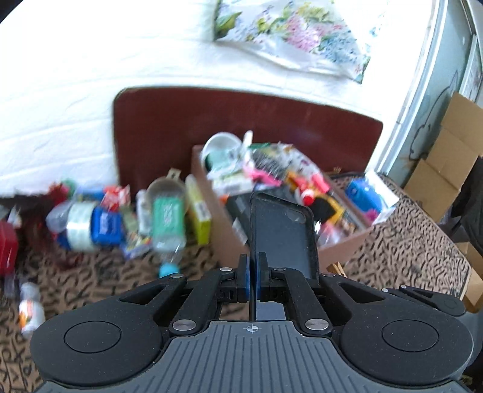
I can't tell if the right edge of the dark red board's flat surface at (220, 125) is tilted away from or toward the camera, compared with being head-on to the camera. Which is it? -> Away
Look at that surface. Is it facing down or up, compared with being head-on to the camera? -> Down
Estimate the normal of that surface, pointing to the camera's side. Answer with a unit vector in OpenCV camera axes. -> [0.42, 0.59, -0.69]
